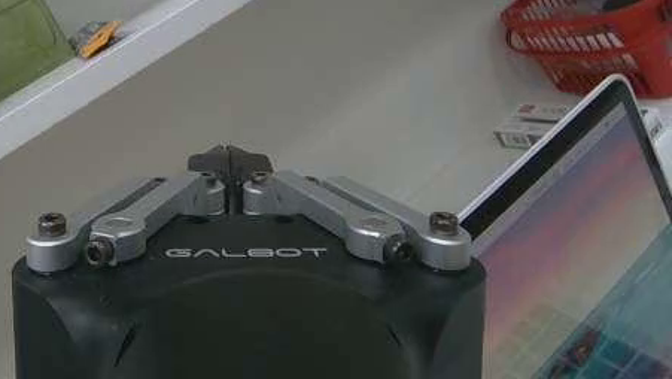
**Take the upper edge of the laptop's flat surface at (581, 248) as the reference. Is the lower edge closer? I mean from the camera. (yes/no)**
No.

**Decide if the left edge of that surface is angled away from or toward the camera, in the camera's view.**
Toward.

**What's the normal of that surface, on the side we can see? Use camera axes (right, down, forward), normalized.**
x=0.54, y=0.21, z=-0.81

